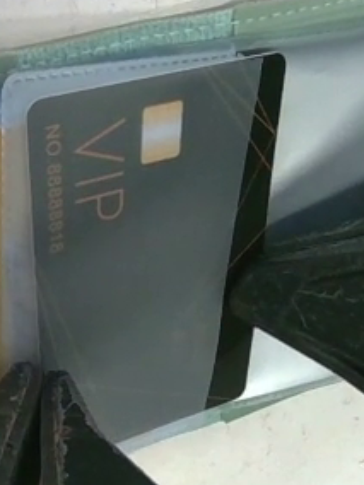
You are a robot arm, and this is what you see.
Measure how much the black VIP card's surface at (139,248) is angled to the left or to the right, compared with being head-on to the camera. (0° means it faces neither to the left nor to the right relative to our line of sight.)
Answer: 32° right.
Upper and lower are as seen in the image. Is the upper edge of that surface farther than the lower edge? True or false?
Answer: False.
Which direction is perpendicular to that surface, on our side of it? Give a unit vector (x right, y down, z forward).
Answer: (0.52, 0.41, -0.75)
